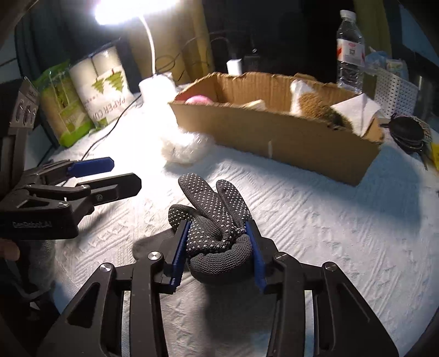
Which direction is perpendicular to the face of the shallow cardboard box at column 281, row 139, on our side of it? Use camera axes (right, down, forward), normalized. x=-0.50, y=0.78, z=-0.37
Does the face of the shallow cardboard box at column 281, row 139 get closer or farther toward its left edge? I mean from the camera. farther
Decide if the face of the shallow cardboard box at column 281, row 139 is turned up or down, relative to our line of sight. down
